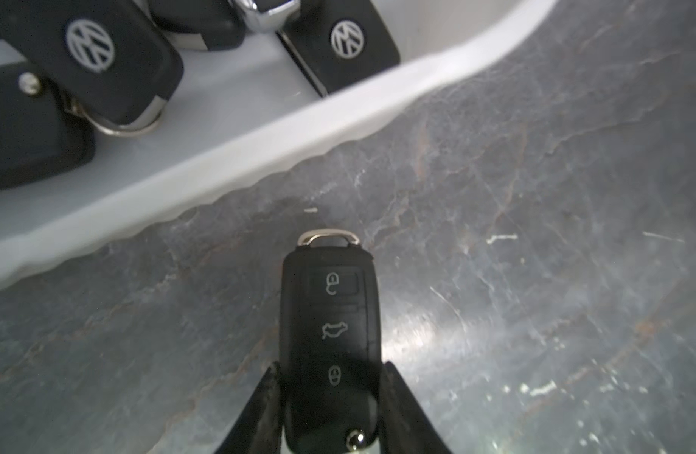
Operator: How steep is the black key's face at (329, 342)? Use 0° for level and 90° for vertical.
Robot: 14 deg
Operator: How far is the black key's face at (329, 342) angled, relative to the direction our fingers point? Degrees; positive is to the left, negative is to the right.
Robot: -3
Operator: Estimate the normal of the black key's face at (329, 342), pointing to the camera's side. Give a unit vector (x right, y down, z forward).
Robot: (0.11, -0.20, -0.97)
